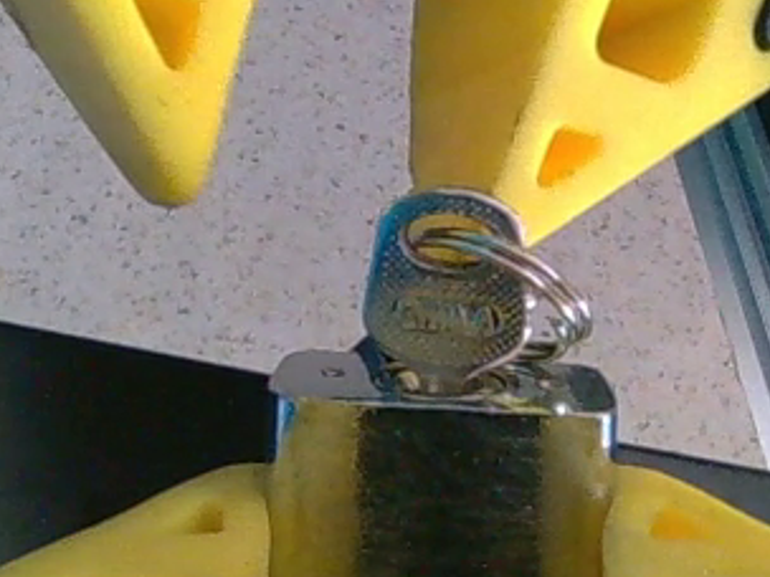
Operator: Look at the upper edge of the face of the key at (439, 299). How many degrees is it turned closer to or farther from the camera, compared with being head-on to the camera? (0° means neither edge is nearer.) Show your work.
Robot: Normal (right, down, forward): (-0.10, -0.16, -0.98)
Result: 9 degrees farther
